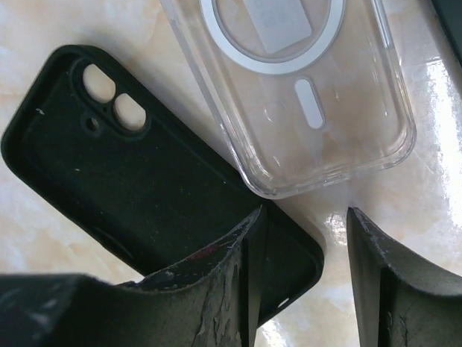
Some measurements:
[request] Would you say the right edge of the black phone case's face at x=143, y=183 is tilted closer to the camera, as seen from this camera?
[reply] Yes.
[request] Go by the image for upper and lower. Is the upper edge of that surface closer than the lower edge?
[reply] Yes.
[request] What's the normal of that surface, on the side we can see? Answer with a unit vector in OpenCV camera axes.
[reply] [-0.35, 0.36, -0.87]
